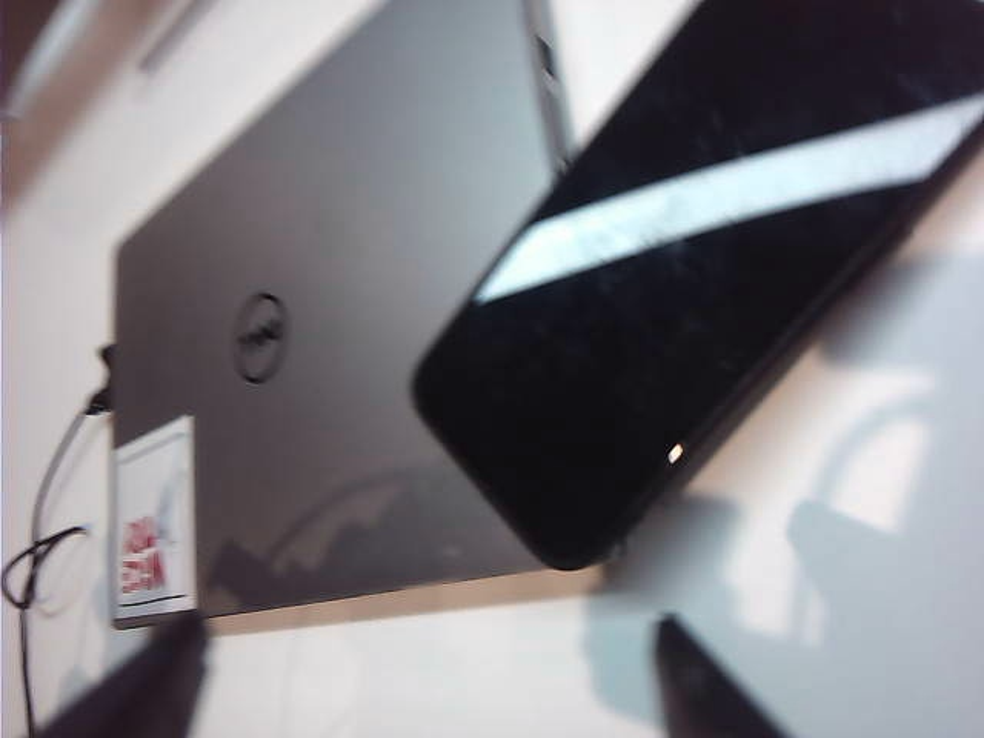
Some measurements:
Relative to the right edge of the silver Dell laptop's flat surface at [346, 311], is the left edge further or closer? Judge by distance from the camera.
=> further
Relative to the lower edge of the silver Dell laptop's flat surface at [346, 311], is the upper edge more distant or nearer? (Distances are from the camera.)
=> more distant
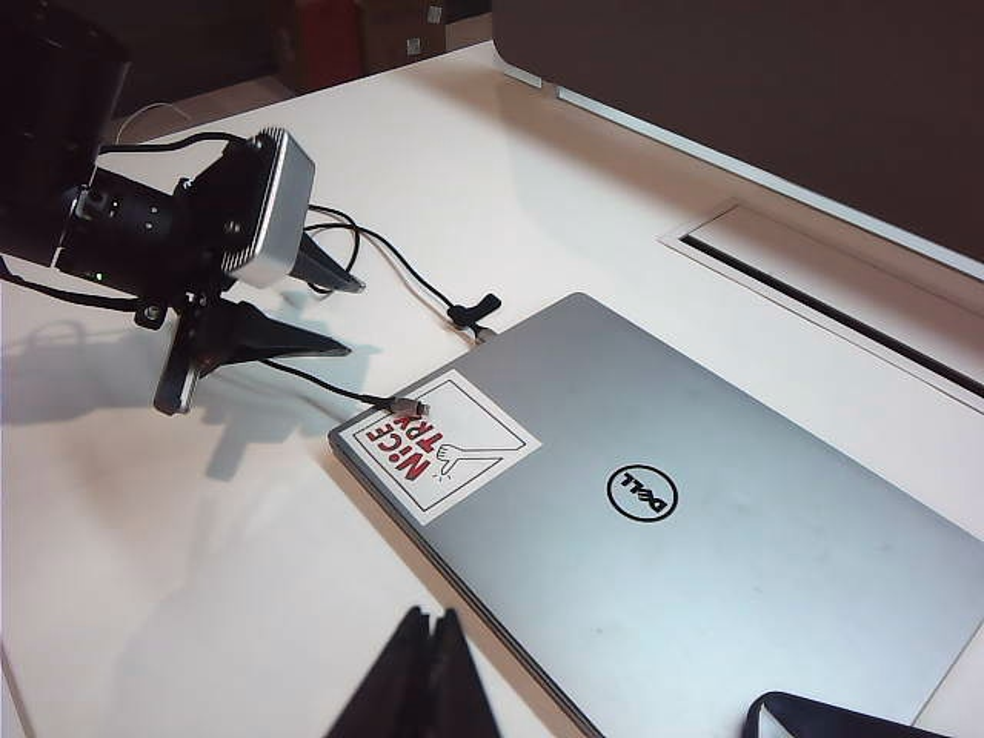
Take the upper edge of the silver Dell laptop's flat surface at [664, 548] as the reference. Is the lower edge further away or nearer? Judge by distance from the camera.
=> nearer
